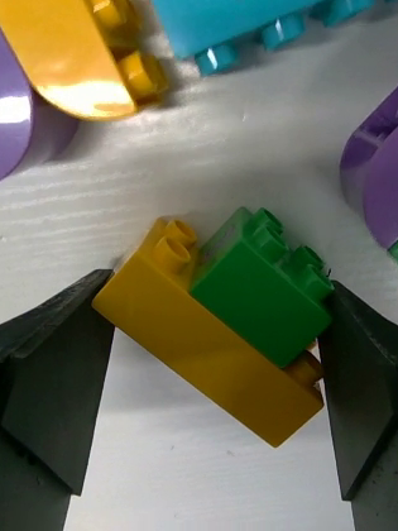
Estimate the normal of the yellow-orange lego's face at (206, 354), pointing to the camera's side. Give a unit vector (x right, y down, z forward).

[-0.15, 0.36, -0.92]

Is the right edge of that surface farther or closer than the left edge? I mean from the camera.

Closer

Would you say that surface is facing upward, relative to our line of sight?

No

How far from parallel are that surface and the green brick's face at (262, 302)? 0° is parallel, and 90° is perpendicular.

4°

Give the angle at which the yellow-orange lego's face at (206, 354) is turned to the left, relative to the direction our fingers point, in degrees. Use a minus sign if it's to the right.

5

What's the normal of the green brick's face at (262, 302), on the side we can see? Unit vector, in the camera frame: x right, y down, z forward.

[-0.08, 0.35, -0.93]

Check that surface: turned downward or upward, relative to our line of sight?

Downward

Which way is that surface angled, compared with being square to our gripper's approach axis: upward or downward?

Upward

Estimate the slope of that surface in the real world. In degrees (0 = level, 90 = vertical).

1°

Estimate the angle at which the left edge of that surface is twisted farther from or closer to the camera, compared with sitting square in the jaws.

0°

